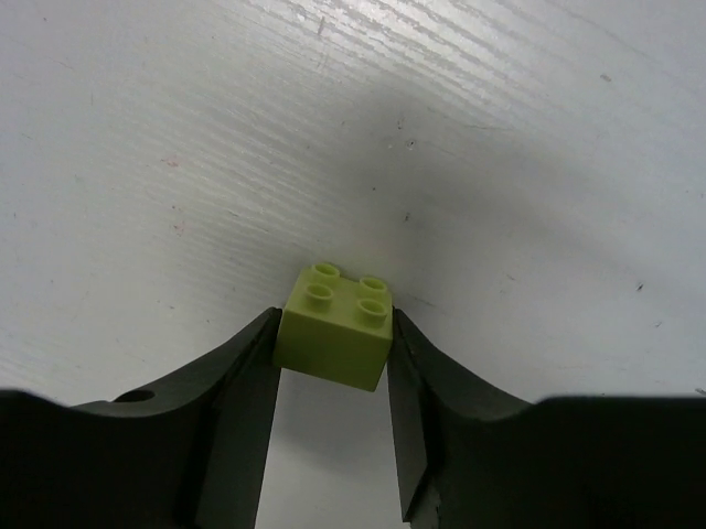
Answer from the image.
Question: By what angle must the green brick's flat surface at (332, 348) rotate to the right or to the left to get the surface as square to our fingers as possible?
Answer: turn it 2° right

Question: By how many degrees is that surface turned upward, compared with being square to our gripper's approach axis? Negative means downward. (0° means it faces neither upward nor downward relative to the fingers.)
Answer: 28

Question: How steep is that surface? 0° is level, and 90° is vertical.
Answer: 1°

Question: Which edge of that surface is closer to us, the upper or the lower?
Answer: upper

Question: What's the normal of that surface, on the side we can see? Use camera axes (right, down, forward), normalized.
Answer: [-0.04, 0.37, -0.93]

